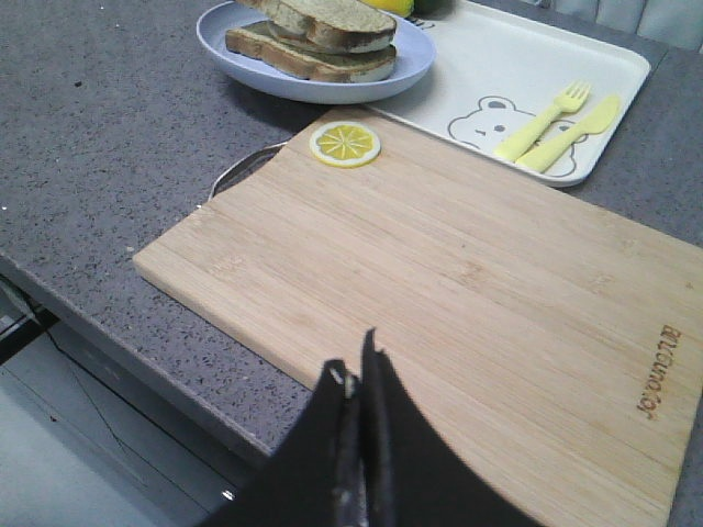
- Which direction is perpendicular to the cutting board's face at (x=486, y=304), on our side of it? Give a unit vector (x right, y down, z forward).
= [0.05, -0.66, -0.75]
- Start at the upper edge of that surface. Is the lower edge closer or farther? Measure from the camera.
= Closer.
